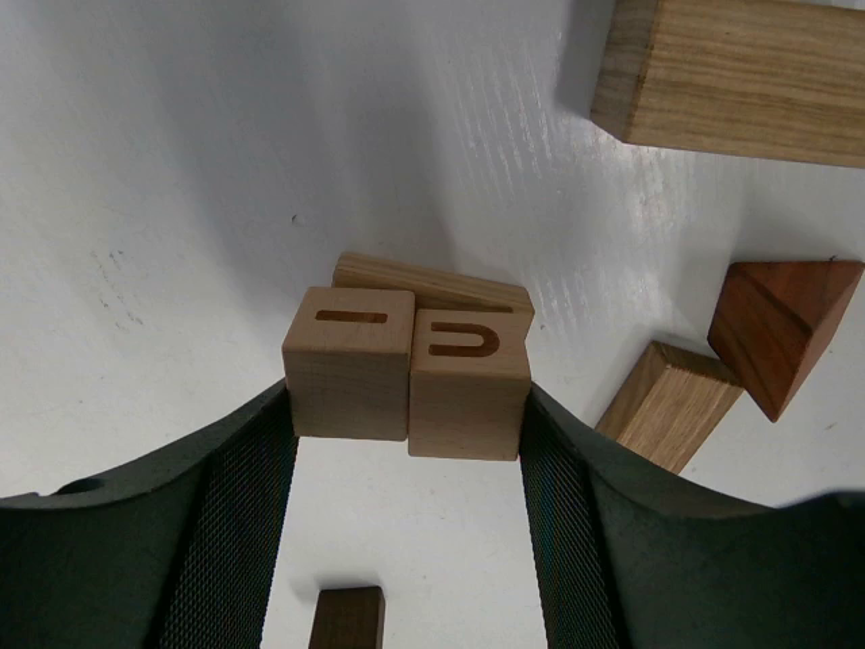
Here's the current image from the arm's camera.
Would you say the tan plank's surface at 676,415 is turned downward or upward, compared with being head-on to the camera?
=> down
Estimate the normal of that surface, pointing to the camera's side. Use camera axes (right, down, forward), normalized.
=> (0.00, 0.50, -0.86)
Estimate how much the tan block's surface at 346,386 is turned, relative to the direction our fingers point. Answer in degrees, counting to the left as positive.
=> 0
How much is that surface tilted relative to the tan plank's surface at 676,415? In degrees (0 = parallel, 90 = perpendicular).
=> 3 degrees
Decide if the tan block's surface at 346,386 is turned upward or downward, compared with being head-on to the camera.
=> down
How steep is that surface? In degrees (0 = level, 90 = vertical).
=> 3 degrees
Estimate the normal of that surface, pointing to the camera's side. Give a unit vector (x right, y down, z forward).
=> (-0.01, 0.55, -0.84)
